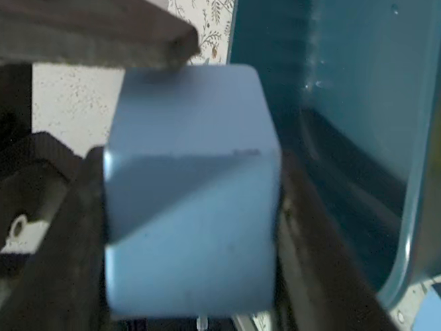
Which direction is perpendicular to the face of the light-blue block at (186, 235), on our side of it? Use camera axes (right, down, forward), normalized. [0.15, 0.48, -0.86]
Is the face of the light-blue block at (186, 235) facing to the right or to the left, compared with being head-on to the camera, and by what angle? to the right by 6°
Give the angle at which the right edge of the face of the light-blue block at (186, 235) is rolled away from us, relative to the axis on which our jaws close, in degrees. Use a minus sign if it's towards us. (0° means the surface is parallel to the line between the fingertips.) 6
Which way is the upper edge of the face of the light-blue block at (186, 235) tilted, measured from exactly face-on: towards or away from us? towards us
